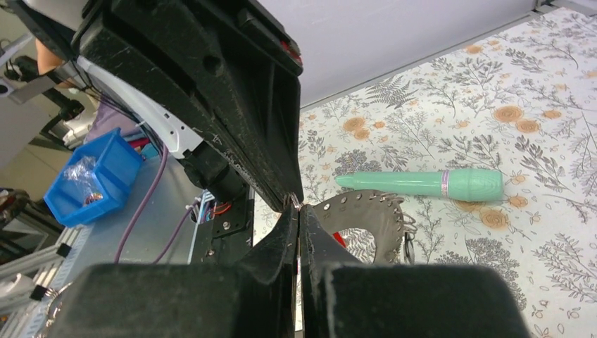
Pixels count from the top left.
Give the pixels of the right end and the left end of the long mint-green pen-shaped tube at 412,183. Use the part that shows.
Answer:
503,187 and 336,179
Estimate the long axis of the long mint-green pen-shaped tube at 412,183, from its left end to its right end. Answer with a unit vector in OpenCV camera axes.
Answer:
(0.78, 0.02, -0.62)
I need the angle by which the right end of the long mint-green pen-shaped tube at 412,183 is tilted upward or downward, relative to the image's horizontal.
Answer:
3° down
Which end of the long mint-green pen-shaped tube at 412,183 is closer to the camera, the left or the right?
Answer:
right
